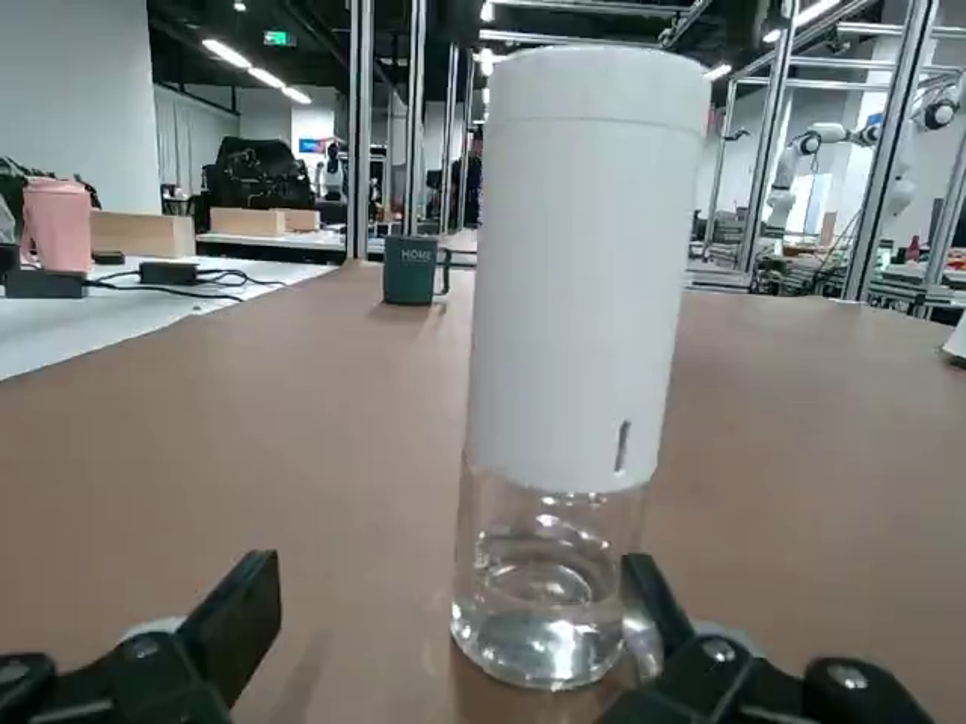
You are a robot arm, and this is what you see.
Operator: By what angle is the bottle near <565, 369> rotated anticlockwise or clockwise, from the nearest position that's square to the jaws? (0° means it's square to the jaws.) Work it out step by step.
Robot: Ends: lower <531, 687>; upper <598, 46>
Axis, upper to lower (right, down, forward): [-0.06, 0.96, 0.28]
Fingers: [0.02, -0.11, 0.99]
Result: clockwise by 4 degrees
